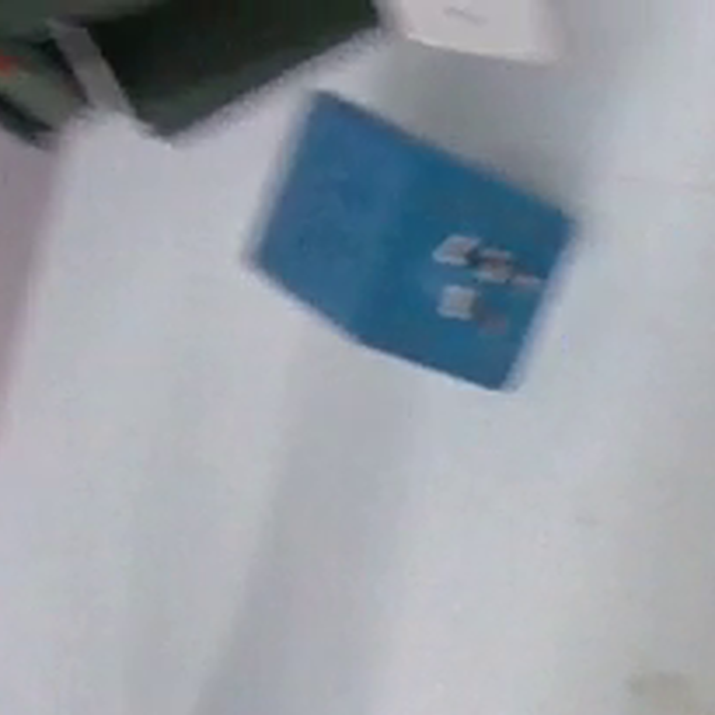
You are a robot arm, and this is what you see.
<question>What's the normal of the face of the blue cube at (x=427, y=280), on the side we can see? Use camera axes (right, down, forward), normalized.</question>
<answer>[0.45, 0.32, -0.83]</answer>
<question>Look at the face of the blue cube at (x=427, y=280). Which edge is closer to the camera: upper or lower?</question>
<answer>The upper edge</answer>
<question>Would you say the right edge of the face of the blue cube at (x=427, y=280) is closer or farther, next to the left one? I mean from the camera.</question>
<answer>Farther</answer>
